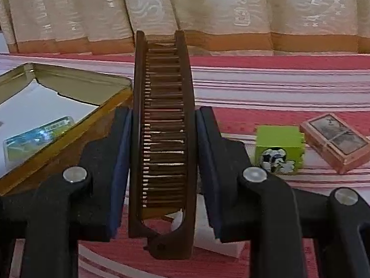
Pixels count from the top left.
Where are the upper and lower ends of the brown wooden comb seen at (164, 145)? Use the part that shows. (164, 30) and (163, 259)
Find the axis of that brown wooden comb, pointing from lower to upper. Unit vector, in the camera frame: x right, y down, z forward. x=-0.03, y=-0.92, z=0.40
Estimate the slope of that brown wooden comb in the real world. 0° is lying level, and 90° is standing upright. 31°
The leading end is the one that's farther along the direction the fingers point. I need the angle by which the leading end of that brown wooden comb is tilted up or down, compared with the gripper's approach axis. up by 32°
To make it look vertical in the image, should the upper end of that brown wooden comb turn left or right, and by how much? 0°
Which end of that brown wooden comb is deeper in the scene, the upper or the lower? upper
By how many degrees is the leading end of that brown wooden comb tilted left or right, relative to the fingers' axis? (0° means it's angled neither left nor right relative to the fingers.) right by 1°
